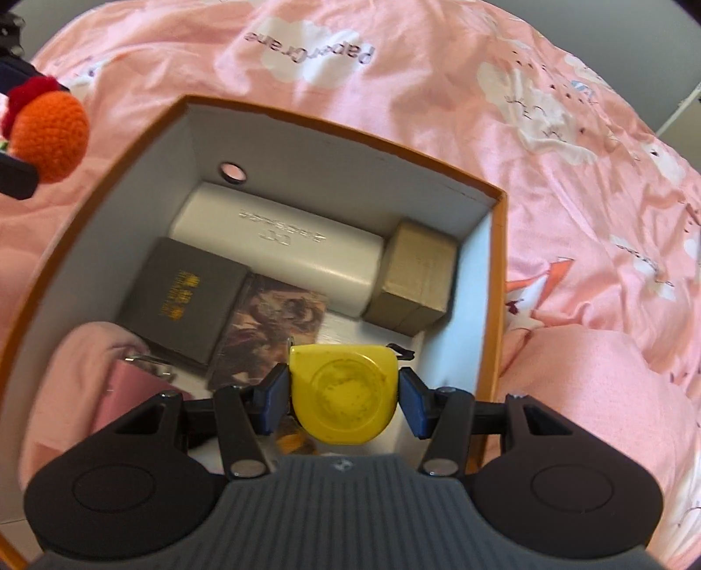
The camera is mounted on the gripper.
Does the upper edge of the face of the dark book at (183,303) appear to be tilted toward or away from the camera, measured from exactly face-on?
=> away
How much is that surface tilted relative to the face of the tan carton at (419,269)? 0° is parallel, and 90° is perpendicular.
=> 5°
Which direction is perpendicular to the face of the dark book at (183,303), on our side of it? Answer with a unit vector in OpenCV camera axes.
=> x=0.21, y=-0.41, z=-0.89
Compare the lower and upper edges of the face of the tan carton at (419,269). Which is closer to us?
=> lower
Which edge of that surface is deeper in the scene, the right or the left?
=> right
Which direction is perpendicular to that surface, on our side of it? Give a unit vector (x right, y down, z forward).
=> x=0.13, y=-0.41, z=-0.90
